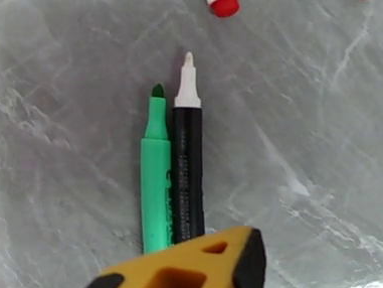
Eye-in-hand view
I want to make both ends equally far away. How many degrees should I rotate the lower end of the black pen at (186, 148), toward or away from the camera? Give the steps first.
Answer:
Ends: lower (189, 242); upper (190, 52)
Axis, upper to lower (right, down, forward): x=-0.04, y=1.00, z=-0.05
Result: turn it away from the camera by 2 degrees
